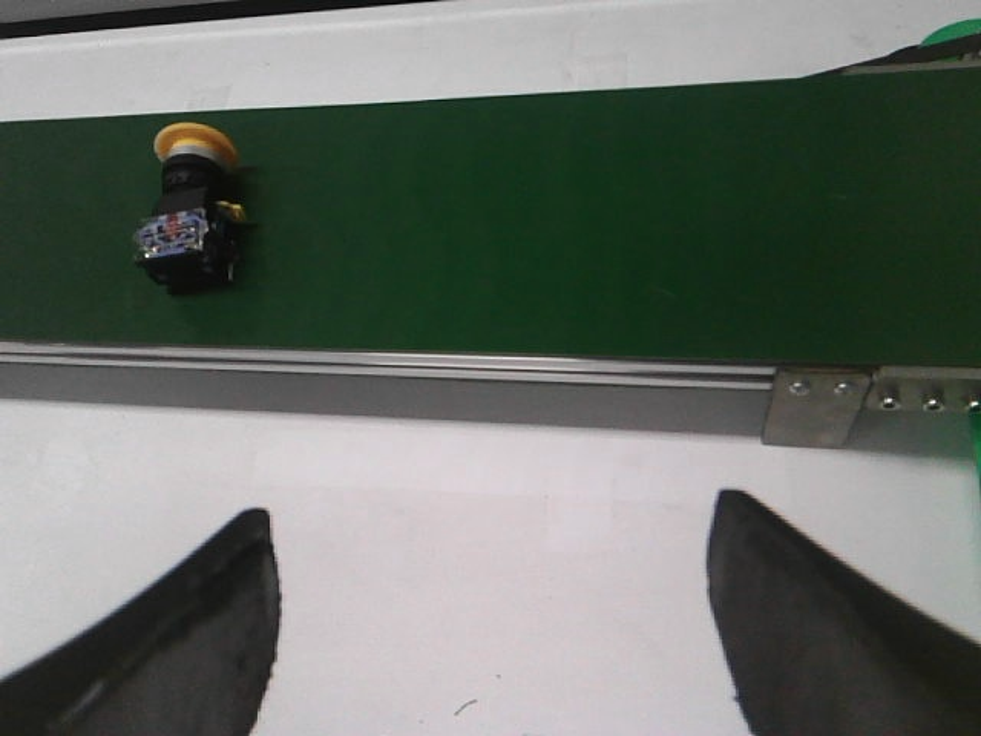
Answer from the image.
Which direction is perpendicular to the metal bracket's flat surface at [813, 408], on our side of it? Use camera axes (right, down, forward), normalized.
x=-0.13, y=0.87, z=-0.48

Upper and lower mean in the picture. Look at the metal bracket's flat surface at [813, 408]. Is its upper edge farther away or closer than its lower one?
Closer.

